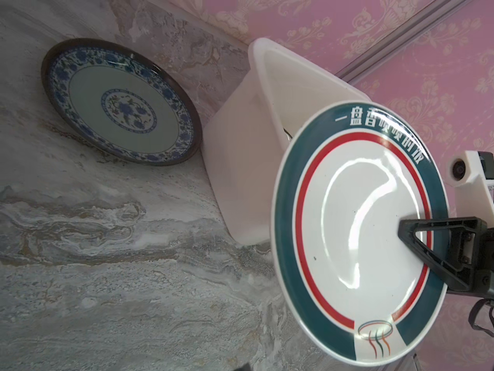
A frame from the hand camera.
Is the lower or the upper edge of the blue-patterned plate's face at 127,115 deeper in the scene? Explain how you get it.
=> Normal (right, down, forward): x=0.54, y=-0.40, z=-0.74
Result: Upper.
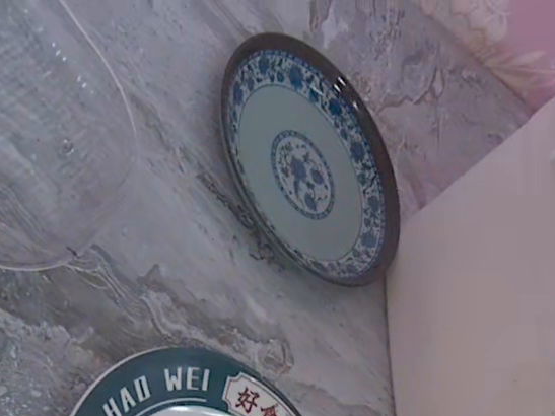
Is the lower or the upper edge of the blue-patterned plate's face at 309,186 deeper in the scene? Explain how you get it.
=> Normal (right, down, forward): x=0.58, y=-0.45, z=-0.68
Result: Upper.
